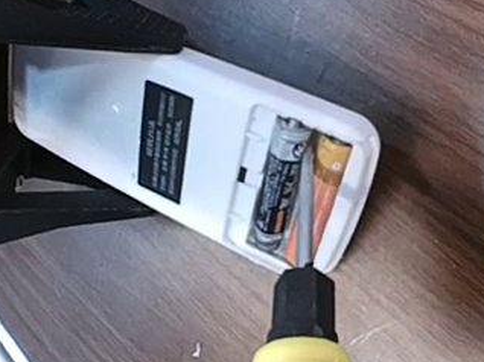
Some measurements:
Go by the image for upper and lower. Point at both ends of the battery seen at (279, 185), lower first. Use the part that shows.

(263, 250) and (294, 119)

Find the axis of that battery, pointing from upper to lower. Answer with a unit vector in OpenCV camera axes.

x=-0.16, y=0.83, z=0.54

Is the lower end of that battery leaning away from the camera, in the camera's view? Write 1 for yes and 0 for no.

1

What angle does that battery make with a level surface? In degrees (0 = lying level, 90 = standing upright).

23 deg.

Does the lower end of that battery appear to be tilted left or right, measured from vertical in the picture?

Left.

